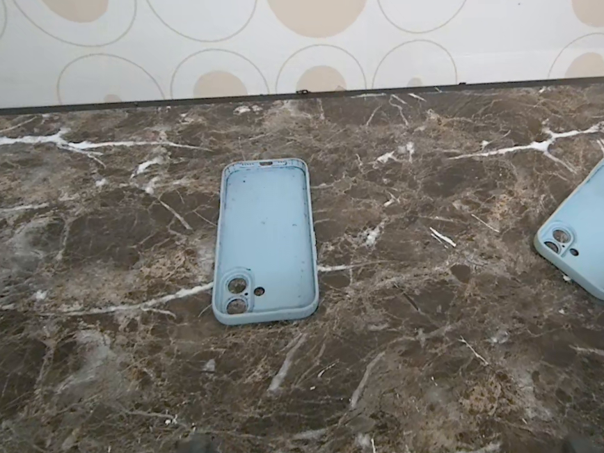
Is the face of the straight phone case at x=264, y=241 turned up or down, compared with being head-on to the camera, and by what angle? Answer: up by 37°
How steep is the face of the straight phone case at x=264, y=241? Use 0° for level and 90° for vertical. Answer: 1°
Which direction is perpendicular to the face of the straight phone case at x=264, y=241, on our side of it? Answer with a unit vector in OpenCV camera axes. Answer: (-0.05, -0.62, -0.78)
